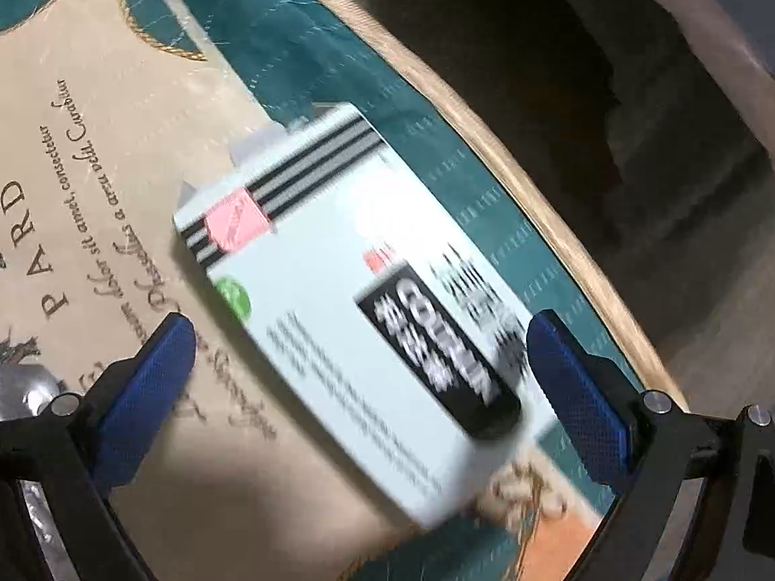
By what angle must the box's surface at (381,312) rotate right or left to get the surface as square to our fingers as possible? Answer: Turn it left by 7°.
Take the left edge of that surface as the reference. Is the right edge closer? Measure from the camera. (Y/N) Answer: N
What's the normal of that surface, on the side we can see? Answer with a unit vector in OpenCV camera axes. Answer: x=0.17, y=-0.11, z=-0.98
